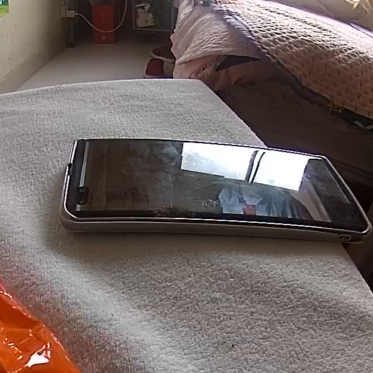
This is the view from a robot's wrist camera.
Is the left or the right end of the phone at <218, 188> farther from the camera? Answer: Right.
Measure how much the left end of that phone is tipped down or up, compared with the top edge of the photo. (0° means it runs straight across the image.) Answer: 6° up.
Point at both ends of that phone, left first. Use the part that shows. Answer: <61, 180> and <372, 212>
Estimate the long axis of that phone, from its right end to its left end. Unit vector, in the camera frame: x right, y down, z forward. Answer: (-0.99, -0.07, -0.12)
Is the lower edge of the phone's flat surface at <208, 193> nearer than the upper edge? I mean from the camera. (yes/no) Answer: Yes.
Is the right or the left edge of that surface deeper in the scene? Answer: Right.
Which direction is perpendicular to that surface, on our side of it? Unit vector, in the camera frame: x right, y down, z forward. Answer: (0.13, -0.79, -0.60)
